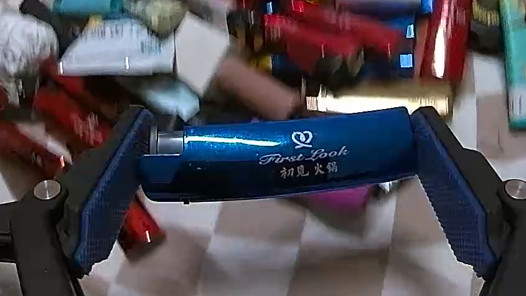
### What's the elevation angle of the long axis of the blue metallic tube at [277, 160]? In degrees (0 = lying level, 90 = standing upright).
10 degrees

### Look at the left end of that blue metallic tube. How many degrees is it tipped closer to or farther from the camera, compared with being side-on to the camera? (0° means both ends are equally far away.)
6 degrees closer to the camera

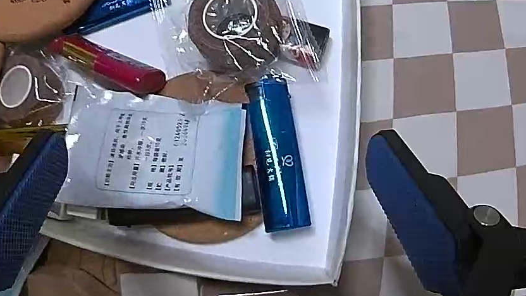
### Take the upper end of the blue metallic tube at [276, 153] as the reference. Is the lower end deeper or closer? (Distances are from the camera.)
Closer

